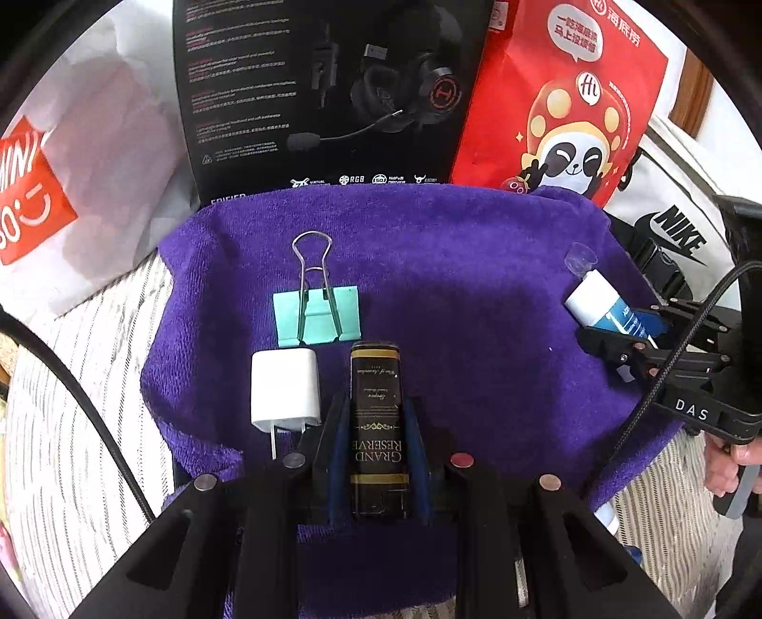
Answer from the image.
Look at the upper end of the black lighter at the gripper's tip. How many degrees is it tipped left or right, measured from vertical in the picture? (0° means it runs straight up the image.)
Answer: left by 2°
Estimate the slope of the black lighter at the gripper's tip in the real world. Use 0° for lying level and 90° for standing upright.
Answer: 6°
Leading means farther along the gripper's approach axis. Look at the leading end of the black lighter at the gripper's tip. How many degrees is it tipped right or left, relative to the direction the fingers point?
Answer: left by 2°
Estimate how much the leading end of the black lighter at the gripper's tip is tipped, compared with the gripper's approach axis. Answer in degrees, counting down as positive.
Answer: -37
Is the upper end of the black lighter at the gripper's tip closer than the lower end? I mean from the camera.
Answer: no
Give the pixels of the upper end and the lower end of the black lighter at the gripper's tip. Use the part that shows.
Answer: column 373, row 342 and column 379, row 520
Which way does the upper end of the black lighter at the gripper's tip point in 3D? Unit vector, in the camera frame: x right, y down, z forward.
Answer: x=-0.04, y=-0.74, z=0.67
